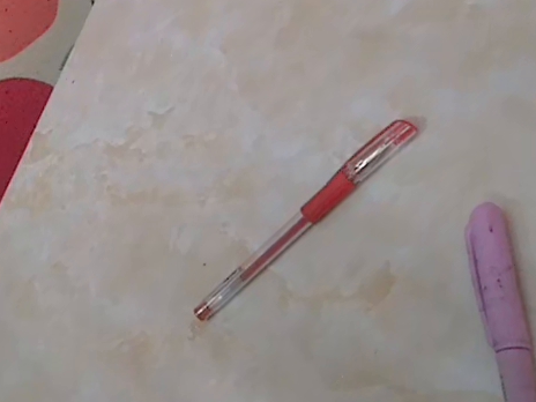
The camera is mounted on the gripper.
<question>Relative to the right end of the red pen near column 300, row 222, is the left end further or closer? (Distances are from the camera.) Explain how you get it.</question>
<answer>Ends: left column 197, row 319; right column 410, row 119
Axis, right to left (right, down, forward): x=-0.68, y=0.65, z=0.34
Result: further</answer>
